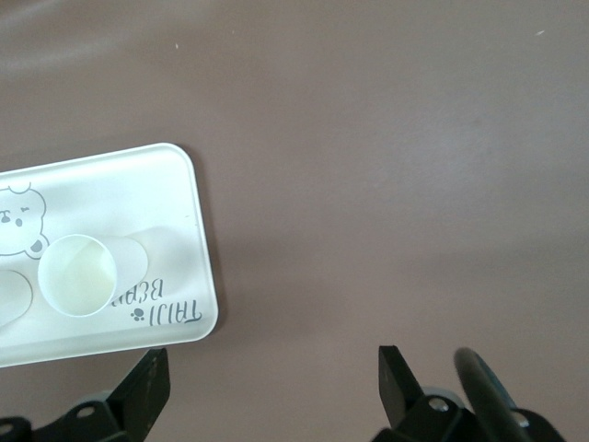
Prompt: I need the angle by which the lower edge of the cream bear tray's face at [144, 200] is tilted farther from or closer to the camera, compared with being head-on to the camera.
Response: 0 degrees

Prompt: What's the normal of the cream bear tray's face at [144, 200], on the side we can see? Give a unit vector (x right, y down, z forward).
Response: (-0.05, 0.05, -1.00)

